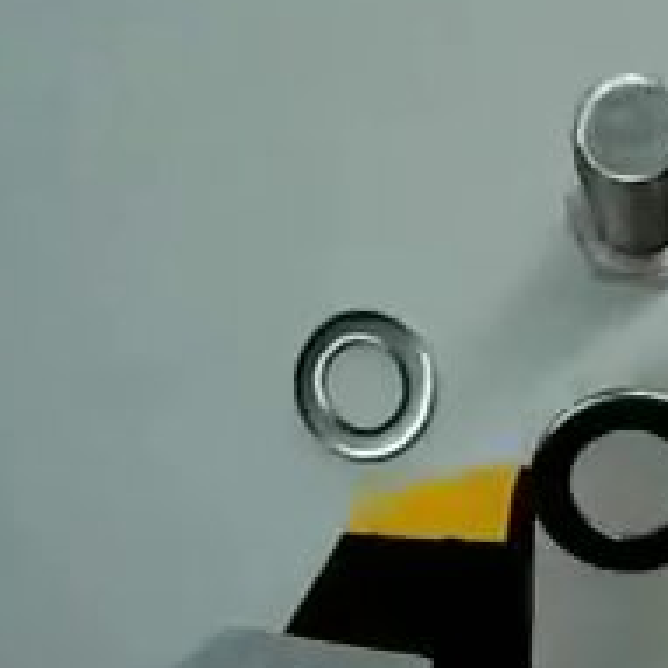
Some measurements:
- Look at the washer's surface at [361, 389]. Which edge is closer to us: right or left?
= The right edge
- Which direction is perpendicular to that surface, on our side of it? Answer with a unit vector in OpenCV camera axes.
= x=-0.40, y=-0.06, z=-0.91
